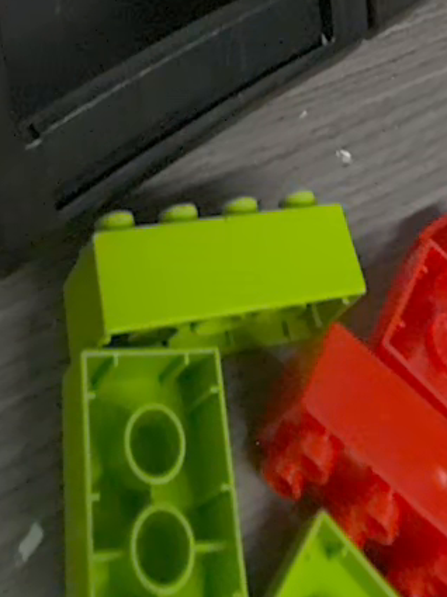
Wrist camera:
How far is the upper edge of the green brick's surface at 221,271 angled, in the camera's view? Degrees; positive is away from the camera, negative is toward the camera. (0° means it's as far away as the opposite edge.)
20
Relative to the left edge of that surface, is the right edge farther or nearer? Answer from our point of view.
Farther.
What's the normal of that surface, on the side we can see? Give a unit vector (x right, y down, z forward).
[0.34, -0.30, -0.89]
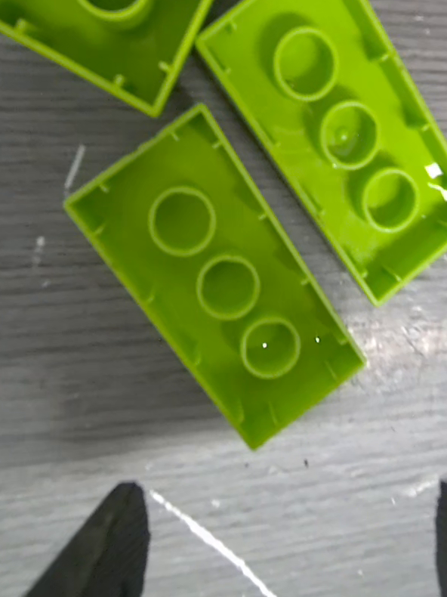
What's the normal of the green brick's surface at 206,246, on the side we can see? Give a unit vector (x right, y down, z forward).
[0.14, 0.33, -0.93]
